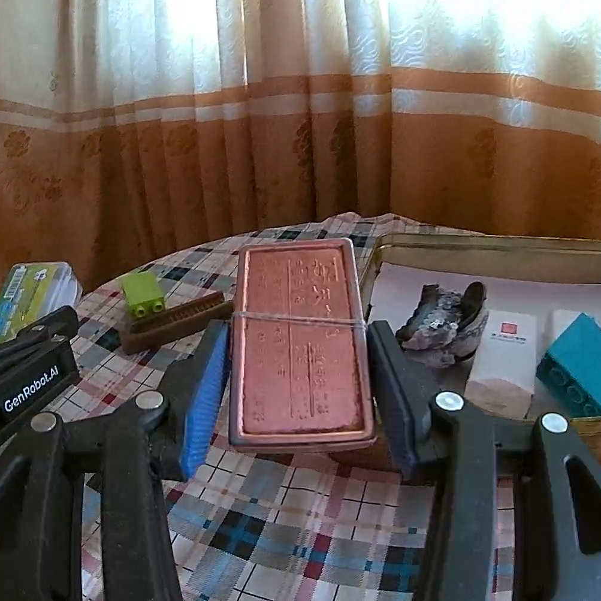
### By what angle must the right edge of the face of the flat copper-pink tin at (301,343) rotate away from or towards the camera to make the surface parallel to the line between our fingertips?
turn it away from the camera by 5 degrees

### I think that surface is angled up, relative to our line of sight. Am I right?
yes

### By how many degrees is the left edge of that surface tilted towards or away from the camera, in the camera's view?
away by 4 degrees

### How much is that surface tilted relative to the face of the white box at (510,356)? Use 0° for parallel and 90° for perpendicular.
26 degrees

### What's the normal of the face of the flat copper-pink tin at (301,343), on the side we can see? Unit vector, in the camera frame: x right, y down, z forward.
(-0.06, -0.51, -0.86)

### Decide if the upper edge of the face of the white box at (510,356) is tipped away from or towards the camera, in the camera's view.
away

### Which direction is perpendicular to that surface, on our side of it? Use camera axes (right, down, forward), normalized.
(-0.08, -0.83, -0.55)

